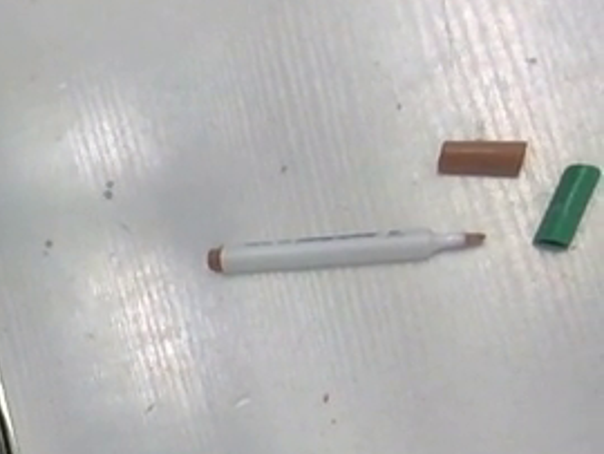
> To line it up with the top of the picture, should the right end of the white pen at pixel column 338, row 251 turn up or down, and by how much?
Turn it 5 deg down
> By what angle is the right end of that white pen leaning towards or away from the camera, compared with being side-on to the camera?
7 deg towards
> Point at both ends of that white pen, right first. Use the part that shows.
column 484, row 239 and column 209, row 261
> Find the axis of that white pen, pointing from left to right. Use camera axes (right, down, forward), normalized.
[0.99, -0.04, -0.15]
